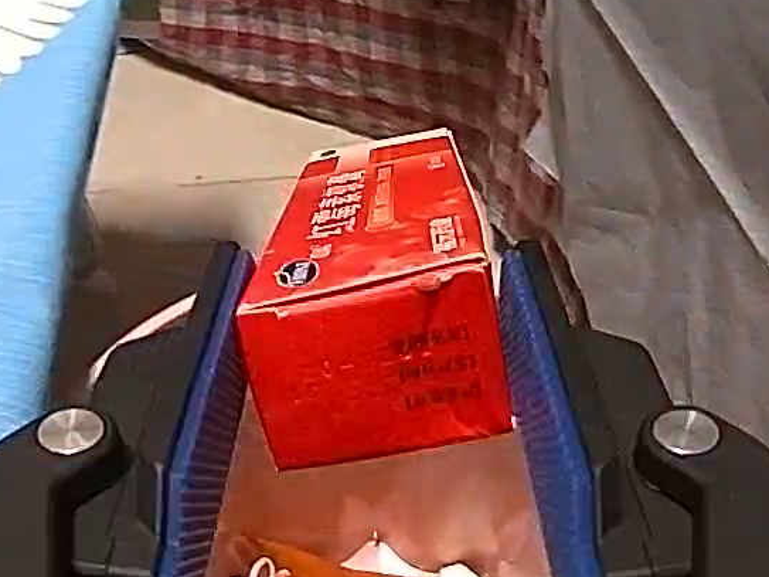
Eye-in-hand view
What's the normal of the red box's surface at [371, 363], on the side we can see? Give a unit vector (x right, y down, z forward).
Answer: x=-0.02, y=0.32, z=-0.95
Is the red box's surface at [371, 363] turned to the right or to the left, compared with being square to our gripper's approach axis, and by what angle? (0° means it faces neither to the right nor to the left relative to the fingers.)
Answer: left by 2 deg
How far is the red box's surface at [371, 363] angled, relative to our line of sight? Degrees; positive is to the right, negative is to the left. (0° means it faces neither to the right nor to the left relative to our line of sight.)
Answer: -2
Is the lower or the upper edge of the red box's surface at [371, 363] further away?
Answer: lower
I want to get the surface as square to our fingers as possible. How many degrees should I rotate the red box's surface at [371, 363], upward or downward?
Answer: turn it down by 11 deg
